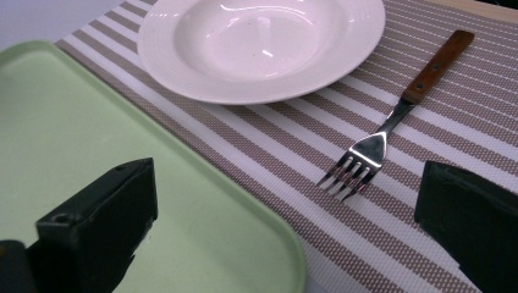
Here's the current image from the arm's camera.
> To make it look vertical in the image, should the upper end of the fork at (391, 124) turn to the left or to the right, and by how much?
turn it to the left by 38°
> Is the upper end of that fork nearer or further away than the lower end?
further away
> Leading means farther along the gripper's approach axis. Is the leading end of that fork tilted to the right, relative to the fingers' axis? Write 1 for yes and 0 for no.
1
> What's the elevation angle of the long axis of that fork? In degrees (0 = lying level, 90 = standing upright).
6°
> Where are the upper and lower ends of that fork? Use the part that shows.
(465, 30) and (333, 197)
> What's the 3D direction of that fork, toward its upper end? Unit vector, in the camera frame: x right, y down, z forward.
x=0.67, y=-0.70, z=0.26
